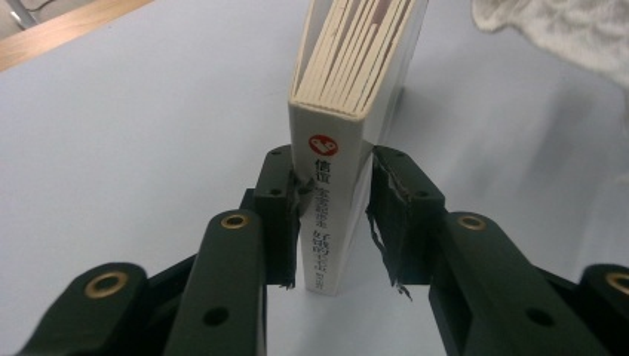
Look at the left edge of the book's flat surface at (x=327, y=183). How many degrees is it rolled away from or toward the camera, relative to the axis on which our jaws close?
12° away.

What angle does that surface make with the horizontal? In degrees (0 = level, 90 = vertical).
81°.

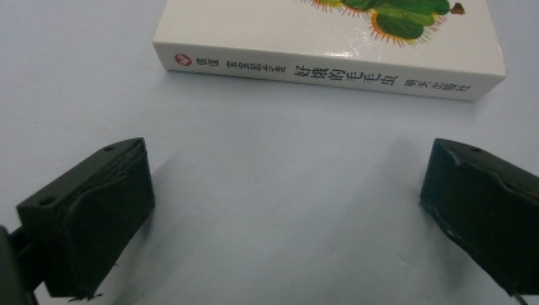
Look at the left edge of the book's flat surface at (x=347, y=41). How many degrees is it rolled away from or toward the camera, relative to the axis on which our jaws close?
1° toward.

